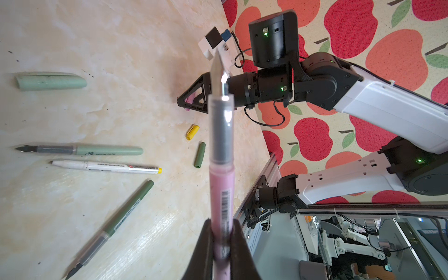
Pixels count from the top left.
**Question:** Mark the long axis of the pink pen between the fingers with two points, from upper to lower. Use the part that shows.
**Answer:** (218, 51) and (224, 279)

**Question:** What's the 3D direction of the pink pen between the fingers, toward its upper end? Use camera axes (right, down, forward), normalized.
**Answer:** (-0.02, -0.94, -0.33)

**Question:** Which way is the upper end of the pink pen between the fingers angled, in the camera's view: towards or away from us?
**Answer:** Towards.

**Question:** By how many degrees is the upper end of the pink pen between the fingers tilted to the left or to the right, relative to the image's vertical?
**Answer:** Left by 2°.

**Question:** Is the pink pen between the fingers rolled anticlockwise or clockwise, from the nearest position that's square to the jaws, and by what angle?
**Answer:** Anticlockwise by 2°.

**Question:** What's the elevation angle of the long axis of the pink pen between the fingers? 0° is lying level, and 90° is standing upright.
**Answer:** 22°.

